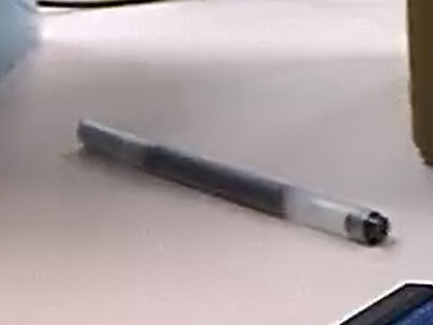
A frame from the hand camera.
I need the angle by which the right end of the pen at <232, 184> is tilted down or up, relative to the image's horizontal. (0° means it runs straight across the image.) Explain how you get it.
Ends: right <390, 234>; left <77, 130>
Result: Down by 18°.

